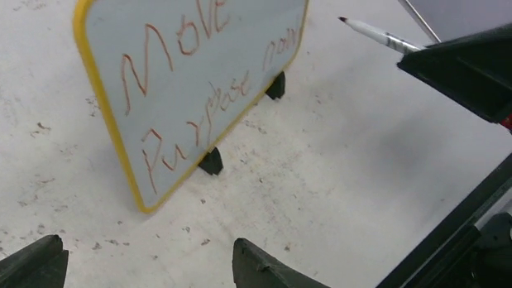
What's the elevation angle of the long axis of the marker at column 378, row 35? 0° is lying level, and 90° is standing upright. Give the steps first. Ends: right column 419, row 54; left column 339, row 17
Axis, left to right (right, down, forward): [0.85, 0.52, -0.13]
Up: [0.45, -0.41, -0.79]
Result: 16 degrees
